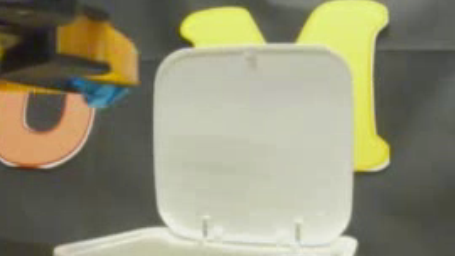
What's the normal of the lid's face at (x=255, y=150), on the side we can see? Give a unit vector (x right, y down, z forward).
[-0.34, 0.01, -0.94]
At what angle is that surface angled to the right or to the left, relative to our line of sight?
left by 17°
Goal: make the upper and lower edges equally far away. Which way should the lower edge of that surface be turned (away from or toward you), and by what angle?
turn it toward me by 3°
